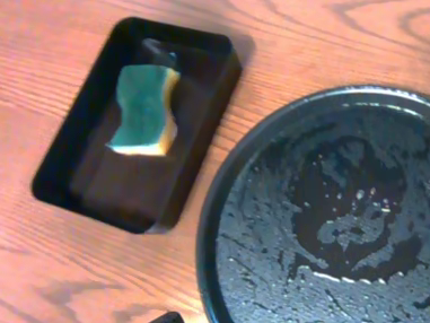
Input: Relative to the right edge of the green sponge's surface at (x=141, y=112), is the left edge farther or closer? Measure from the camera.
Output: farther
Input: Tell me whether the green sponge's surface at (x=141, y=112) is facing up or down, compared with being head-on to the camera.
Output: up
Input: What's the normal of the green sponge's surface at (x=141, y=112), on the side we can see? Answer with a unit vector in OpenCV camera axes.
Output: (-0.46, -0.31, -0.83)
